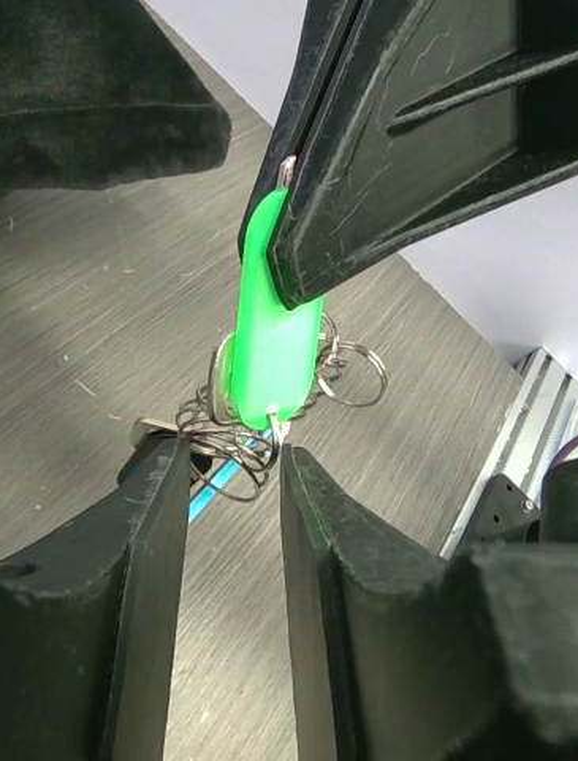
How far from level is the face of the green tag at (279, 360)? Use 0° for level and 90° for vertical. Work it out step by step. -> Normal (right, down, forward): x=0.61, y=0.36, z=-0.71
Up: x=0.50, y=-0.48, z=-0.72
Result: 50°
